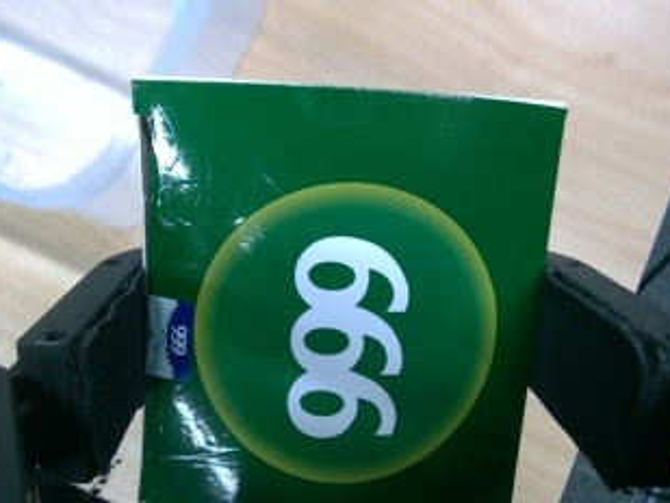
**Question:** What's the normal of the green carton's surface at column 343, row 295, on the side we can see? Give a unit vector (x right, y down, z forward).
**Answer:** x=0.09, y=0.15, z=-0.99

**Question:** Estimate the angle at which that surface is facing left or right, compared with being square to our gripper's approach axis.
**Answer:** 0 deg

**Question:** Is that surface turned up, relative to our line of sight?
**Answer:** nope

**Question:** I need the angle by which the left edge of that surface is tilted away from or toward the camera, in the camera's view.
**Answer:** 6 deg toward

